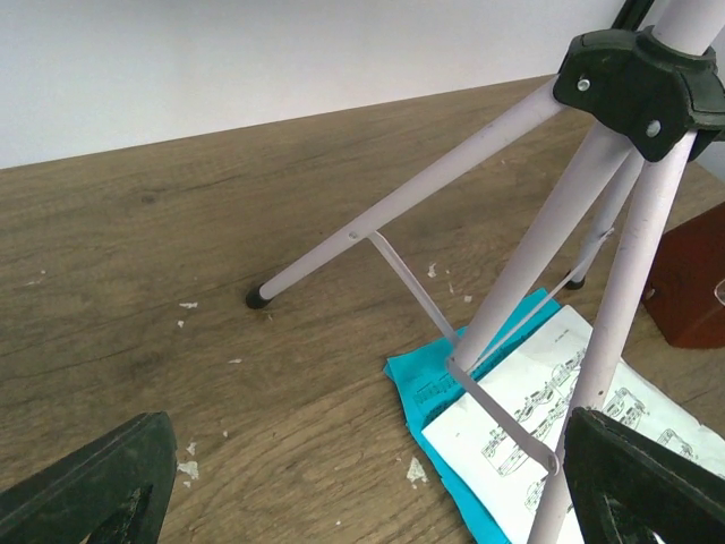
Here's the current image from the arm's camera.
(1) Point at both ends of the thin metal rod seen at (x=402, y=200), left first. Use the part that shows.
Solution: (x=261, y=296) and (x=560, y=92)
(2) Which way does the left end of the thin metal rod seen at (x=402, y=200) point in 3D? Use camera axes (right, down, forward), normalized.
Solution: x=-0.60, y=0.33, z=0.73
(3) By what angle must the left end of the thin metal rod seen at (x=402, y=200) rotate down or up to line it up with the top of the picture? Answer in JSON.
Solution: {"turn": "up", "degrees": 34}
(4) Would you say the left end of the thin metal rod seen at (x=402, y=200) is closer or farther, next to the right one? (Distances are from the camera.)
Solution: farther
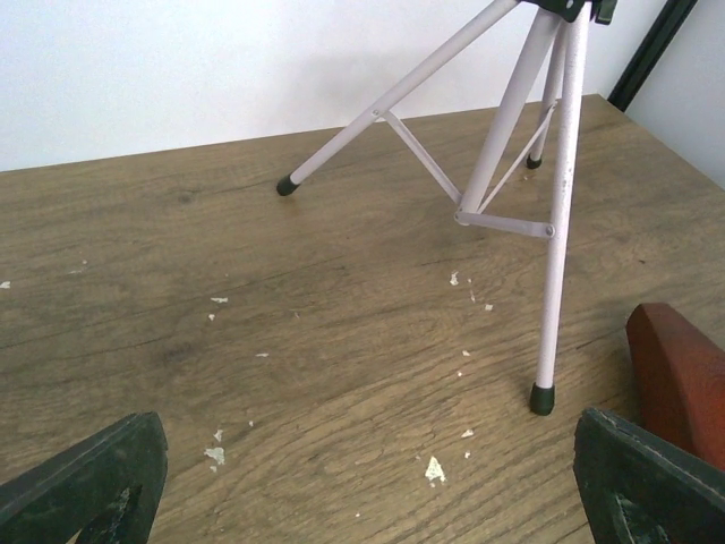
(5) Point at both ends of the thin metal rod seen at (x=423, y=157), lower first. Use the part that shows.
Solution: (x=460, y=201) and (x=386, y=111)
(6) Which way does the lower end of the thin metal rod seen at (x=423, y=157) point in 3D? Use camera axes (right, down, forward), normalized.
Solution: x=0.66, y=0.61, z=0.43
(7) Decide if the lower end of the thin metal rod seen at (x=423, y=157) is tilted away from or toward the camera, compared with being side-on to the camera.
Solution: away
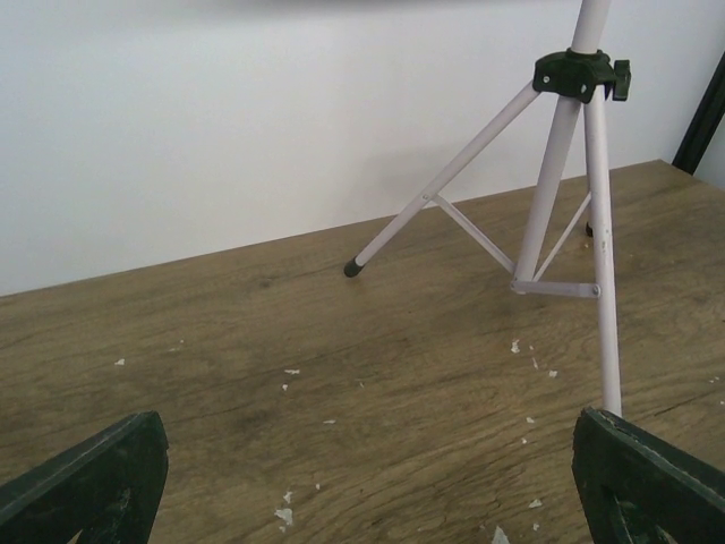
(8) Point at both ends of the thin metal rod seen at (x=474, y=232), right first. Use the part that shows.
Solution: (x=514, y=270) and (x=435, y=195)
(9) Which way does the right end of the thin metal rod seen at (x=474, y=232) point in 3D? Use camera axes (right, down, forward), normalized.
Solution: x=0.75, y=0.64, z=0.18
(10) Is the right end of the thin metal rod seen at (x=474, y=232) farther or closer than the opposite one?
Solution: farther
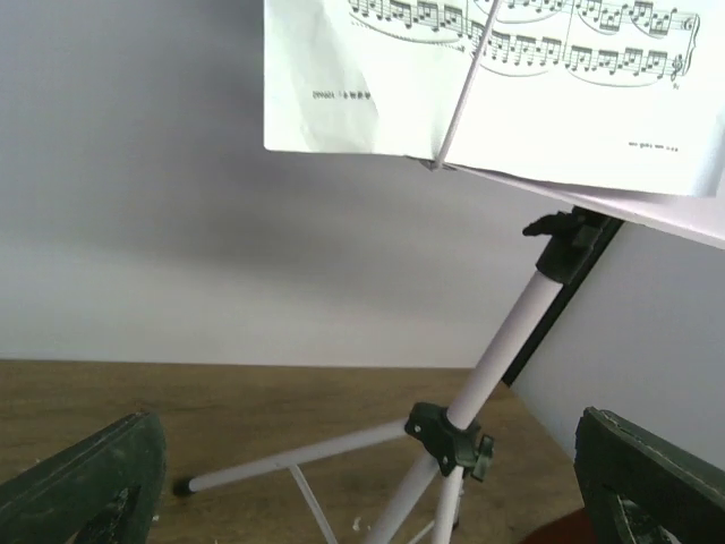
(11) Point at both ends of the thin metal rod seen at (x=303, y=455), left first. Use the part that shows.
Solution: (x=188, y=486) and (x=408, y=426)
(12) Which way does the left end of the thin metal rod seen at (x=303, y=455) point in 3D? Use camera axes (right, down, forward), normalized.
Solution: x=-0.80, y=0.39, z=0.46
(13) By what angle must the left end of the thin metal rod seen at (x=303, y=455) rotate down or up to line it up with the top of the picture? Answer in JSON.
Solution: {"turn": "up", "degrees": 15}
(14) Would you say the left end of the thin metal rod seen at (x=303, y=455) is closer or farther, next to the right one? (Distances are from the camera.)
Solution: farther
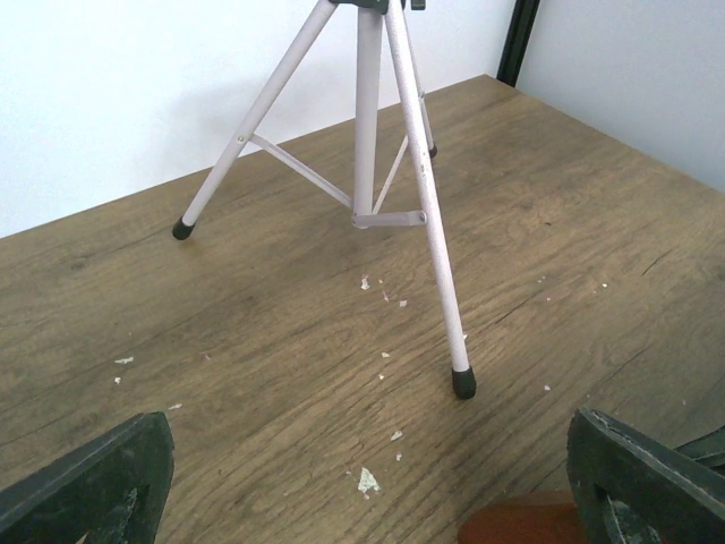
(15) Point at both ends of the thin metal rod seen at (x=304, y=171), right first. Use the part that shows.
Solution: (x=353, y=205) and (x=252, y=134)
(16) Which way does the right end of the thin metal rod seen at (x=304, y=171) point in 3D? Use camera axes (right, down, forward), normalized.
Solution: x=0.76, y=0.46, z=0.46
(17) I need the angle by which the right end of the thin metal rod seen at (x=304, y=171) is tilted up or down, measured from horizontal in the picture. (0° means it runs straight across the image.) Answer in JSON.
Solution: {"direction": "down", "degrees": 35}
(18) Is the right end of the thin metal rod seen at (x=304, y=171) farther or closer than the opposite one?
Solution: farther
